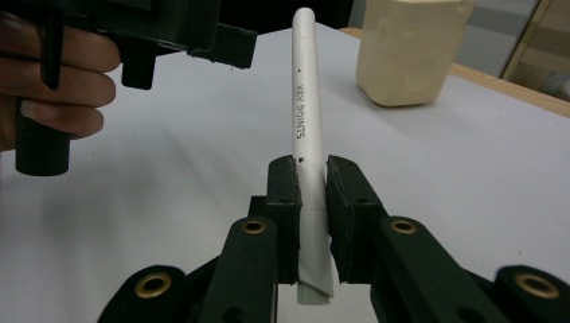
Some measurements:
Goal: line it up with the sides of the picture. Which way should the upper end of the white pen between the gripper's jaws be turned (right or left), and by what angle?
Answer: Turn it 3 degrees right.
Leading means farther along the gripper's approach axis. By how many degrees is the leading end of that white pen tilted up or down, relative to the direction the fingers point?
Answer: 41 degrees up.
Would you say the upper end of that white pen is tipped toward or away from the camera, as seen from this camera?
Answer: Away.
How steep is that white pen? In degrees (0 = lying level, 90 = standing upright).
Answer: 19 degrees.
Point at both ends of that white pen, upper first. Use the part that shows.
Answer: (301, 8) and (317, 303)
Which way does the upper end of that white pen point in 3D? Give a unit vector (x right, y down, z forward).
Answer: (0.00, -0.86, 0.52)
